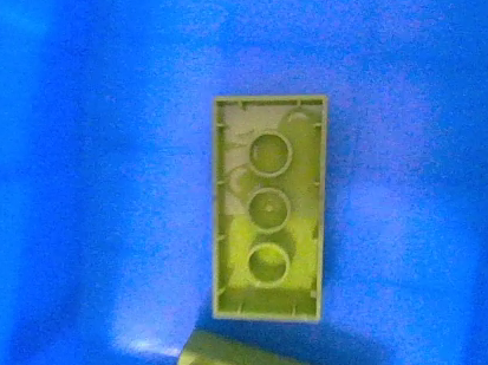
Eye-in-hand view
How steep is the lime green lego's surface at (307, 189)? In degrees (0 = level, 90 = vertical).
2 degrees

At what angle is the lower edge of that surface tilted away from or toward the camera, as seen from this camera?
away by 3 degrees

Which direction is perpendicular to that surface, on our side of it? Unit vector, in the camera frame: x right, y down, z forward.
[-0.10, 0.04, -0.99]

